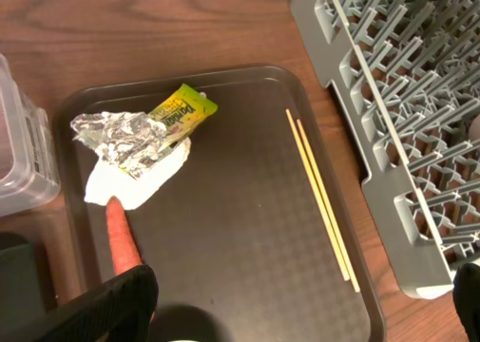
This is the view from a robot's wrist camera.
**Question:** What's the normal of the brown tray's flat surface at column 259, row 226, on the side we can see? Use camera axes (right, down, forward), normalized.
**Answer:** [0.09, -0.27, -0.96]

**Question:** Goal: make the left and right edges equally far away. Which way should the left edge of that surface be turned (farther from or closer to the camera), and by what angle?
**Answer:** turn it 8 degrees farther from the camera

